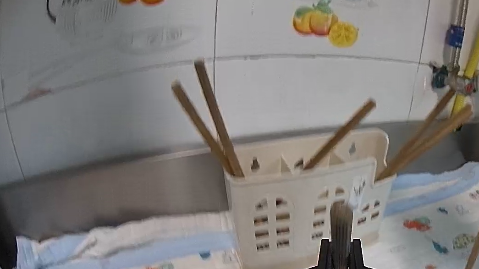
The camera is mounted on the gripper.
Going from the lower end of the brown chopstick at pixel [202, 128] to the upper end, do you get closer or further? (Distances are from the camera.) Closer
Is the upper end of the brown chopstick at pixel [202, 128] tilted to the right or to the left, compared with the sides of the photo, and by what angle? Left by 34 deg
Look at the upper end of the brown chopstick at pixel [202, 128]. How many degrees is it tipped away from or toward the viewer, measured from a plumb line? Toward by 7 deg
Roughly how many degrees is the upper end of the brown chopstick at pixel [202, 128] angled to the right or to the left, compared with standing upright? Left by 26 deg
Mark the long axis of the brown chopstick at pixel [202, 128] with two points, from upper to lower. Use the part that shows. [172, 82] and [234, 174]
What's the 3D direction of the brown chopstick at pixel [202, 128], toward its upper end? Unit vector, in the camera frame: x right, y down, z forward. (-0.45, -0.73, -0.51)
